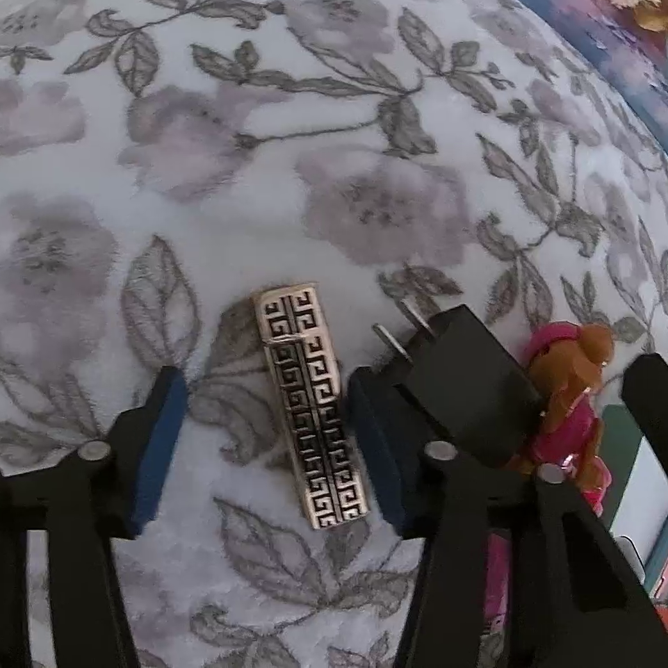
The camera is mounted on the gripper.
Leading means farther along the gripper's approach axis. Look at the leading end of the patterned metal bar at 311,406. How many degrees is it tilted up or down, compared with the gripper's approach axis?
65° up.
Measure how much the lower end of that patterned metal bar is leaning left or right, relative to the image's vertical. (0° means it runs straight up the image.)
14° right.
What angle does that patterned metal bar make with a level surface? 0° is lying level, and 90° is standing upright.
2°.
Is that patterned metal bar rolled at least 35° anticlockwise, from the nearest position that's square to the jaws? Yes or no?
No.
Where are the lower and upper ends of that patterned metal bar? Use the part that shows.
340,524 and 281,287
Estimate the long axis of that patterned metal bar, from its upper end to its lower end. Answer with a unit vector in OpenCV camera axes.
(0.25, 0.97, 0.03)
